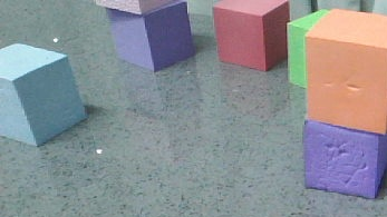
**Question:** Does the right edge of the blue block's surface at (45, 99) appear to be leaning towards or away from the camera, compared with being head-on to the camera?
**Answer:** away

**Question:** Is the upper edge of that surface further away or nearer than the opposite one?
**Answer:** nearer

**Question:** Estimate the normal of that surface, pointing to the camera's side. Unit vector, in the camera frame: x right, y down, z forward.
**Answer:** x=0.78, y=0.18, z=-0.60

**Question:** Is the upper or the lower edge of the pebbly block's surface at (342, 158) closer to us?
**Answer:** upper

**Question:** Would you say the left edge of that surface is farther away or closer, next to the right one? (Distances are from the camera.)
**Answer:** farther away

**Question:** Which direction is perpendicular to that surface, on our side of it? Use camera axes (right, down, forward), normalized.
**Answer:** x=-0.47, y=0.44, z=-0.77

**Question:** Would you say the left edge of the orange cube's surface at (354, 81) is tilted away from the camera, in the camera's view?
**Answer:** yep

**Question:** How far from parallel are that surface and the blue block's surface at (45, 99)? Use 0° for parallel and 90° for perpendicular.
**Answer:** 81 deg

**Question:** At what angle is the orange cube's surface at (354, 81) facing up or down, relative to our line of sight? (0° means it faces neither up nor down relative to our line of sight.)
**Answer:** down by 24 deg

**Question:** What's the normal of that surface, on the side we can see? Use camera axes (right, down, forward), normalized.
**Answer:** x=-0.47, y=0.44, z=-0.76

